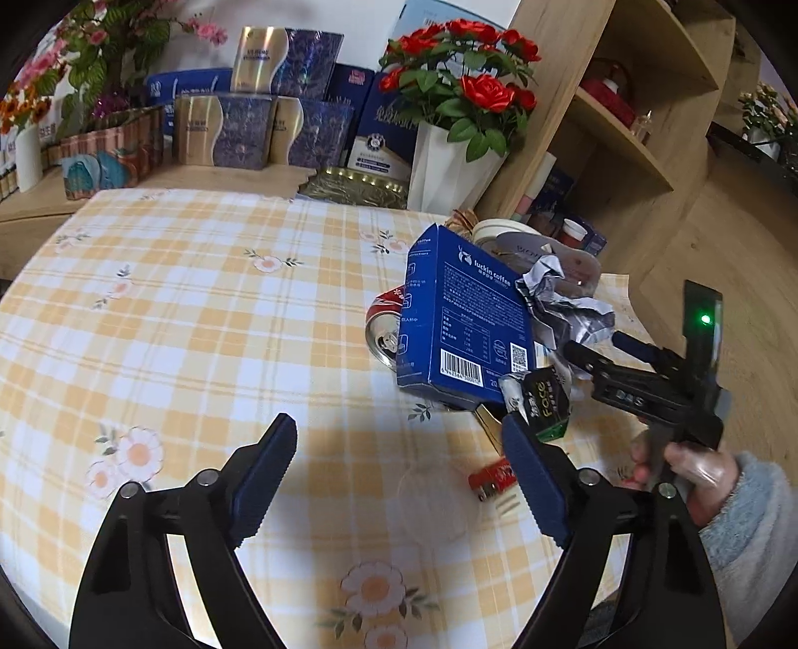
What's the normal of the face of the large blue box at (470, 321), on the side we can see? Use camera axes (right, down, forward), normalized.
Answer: x=0.51, y=-0.41, z=-0.76
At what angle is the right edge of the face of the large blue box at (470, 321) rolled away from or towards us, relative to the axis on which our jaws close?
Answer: 29° away from us
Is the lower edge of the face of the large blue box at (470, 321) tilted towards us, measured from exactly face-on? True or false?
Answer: true
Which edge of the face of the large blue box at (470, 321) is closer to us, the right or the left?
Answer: the left edge
